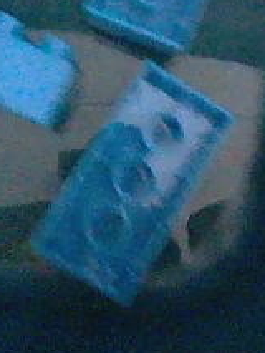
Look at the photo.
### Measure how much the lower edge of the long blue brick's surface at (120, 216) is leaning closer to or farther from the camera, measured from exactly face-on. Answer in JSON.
{"direction": "closer", "degrees": 4}

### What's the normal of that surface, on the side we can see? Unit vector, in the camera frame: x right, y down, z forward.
(0.02, -0.12, -0.99)

